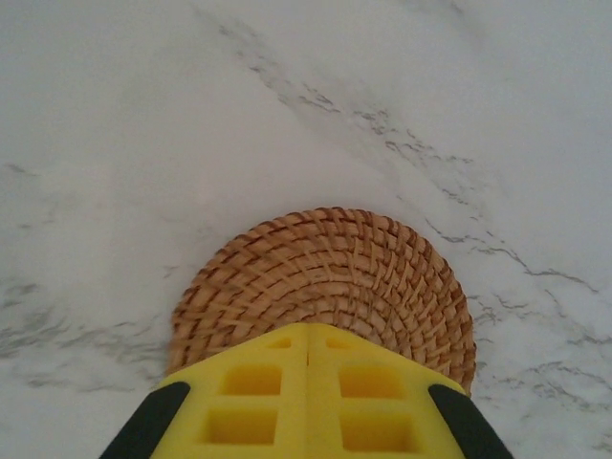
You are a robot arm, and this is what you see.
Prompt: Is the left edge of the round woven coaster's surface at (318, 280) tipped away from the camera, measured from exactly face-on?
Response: No

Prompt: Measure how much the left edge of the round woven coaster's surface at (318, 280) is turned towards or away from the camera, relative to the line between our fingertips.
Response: 15 degrees towards

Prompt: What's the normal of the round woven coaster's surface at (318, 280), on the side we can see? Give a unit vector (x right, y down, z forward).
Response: (0.25, -0.02, -0.97)

